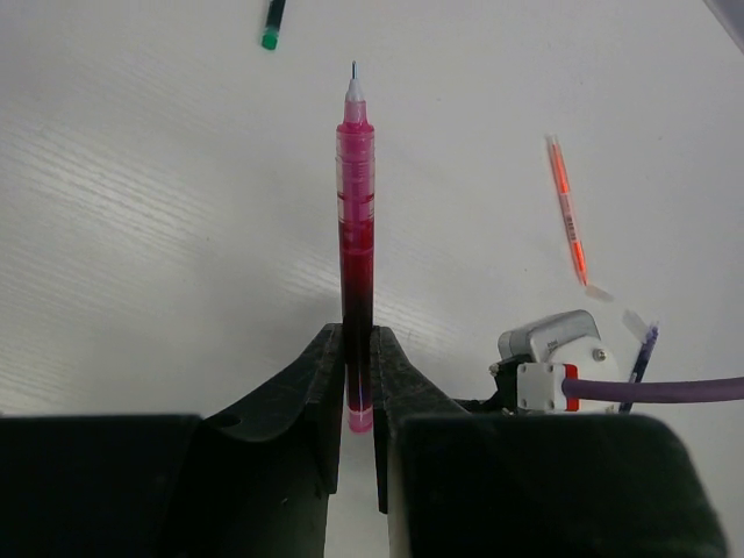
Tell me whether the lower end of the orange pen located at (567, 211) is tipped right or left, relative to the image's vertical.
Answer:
right
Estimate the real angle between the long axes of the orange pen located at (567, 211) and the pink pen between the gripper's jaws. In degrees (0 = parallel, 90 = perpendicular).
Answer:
29 degrees
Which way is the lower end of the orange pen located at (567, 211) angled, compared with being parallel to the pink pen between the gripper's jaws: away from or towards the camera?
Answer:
towards
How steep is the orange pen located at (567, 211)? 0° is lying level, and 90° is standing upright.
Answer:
0 degrees
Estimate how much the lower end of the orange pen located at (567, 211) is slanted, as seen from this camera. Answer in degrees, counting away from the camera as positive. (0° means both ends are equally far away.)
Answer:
6
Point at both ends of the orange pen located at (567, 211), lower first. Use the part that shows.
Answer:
(583, 285) and (551, 135)
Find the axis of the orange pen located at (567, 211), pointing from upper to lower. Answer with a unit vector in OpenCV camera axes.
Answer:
x=0.27, y=0.95, z=0.13
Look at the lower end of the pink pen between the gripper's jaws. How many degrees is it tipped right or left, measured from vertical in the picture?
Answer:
0 degrees
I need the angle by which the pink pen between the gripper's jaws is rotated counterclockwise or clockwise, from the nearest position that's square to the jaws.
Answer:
2 degrees clockwise
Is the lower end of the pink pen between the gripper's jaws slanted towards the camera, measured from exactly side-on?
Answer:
no
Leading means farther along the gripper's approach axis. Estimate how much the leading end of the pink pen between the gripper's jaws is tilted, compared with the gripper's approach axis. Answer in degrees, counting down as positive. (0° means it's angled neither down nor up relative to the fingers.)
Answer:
-71
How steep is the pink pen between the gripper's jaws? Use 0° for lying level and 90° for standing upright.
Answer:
28 degrees
